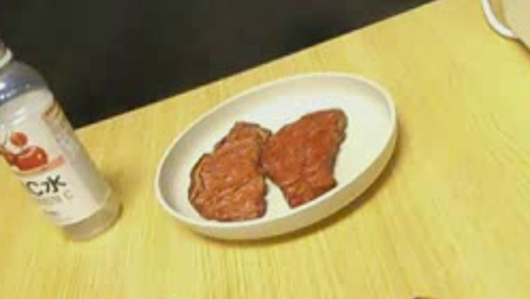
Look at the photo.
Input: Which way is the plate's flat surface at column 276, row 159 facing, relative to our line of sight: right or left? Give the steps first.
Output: Normal (right, down, forward): x=-0.40, y=-0.73, z=-0.55
Result: Left
